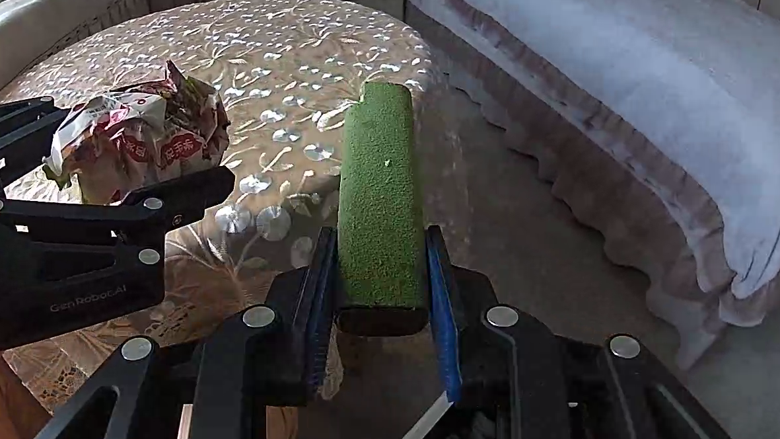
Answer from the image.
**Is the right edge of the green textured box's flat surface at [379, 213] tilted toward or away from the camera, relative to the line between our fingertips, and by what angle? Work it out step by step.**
Normal (right, down, forward): [0.03, -0.52, -0.85]
Line between the fingertips: [1.00, 0.00, 0.03]
Result: away by 1°

